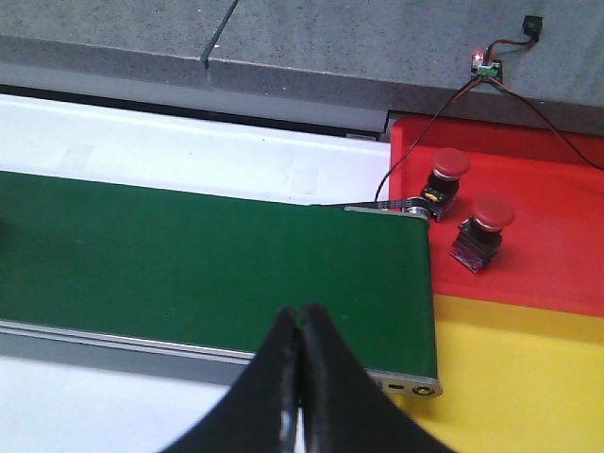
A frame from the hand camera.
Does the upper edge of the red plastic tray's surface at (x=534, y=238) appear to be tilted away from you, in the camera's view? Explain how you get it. Normal (right, down, forward): x=0.03, y=-0.63, z=-0.78
Result: yep
